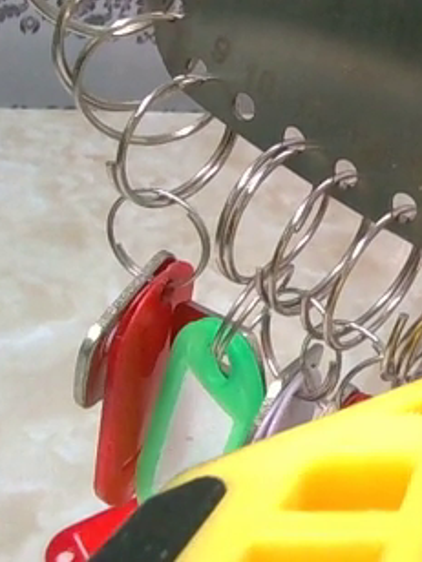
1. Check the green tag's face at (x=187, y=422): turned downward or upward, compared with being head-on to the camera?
Down
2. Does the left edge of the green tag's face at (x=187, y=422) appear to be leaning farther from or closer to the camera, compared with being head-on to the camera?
Farther
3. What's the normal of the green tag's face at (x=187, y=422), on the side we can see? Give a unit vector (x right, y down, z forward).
[-0.70, 0.29, -0.65]
